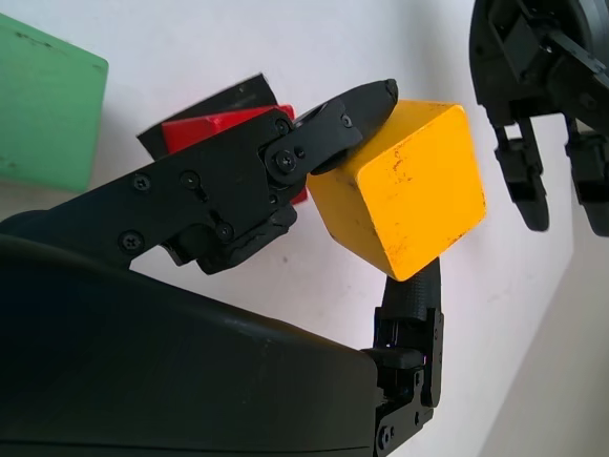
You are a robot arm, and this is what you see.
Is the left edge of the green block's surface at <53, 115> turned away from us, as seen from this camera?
Nope

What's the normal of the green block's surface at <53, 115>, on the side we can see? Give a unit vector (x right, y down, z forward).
x=0.71, y=0.15, z=-0.69

